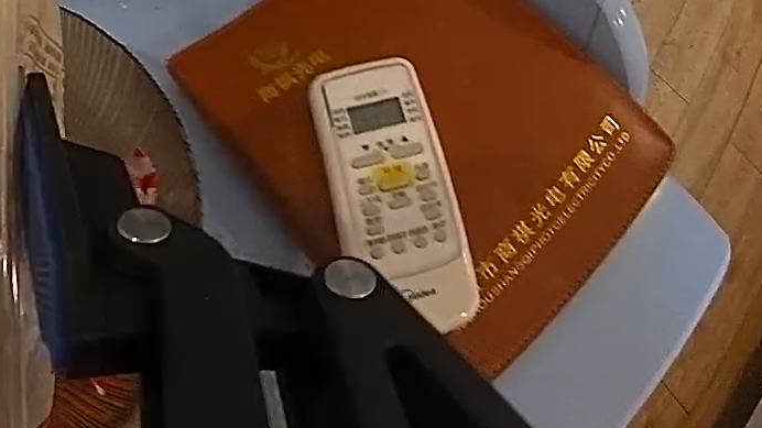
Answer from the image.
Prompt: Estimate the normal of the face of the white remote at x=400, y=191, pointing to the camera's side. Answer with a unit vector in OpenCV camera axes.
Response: [0.18, -0.40, -0.90]

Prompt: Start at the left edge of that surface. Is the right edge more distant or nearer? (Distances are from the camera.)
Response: more distant

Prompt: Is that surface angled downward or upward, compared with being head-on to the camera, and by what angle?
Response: upward by 26°

